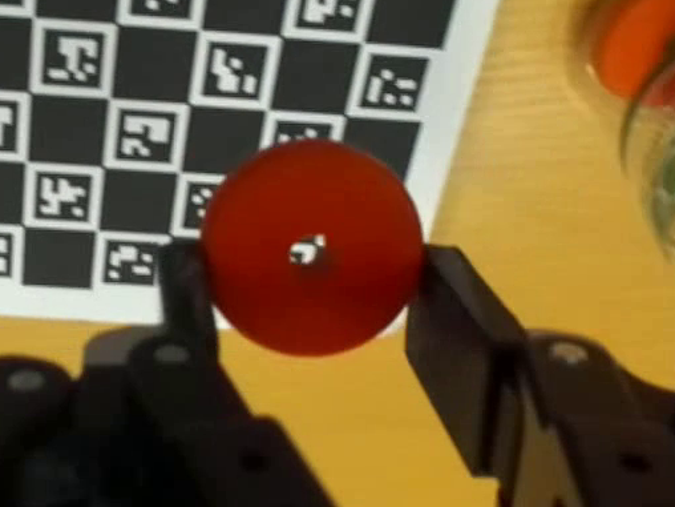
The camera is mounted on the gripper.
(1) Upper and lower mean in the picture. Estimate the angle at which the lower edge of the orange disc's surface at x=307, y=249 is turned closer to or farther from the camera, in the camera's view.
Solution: 14° farther.
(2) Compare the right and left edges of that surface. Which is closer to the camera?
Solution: Left.
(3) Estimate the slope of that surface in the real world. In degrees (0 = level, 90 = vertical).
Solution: 22°.
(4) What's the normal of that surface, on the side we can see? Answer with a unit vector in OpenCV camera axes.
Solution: x=0.18, y=0.24, z=-0.95
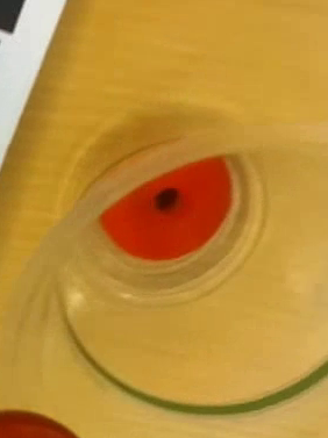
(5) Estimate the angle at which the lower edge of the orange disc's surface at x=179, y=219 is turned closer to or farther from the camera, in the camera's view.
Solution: 21° farther.
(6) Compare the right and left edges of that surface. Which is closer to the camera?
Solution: Left.
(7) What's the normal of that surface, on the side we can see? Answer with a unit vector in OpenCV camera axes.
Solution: x=0.17, y=0.35, z=-0.92
